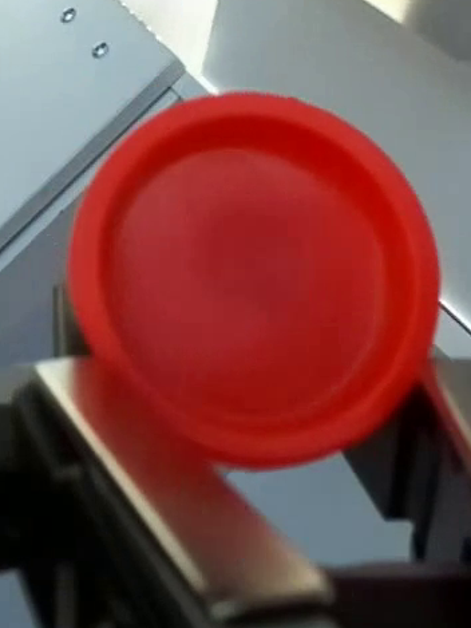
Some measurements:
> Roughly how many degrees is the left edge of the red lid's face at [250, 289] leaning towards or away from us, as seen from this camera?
6° towards.
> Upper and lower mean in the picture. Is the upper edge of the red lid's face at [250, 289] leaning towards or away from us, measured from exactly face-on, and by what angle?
10° away.
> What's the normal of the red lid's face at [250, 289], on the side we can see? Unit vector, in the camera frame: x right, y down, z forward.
[0.09, -0.14, -0.99]
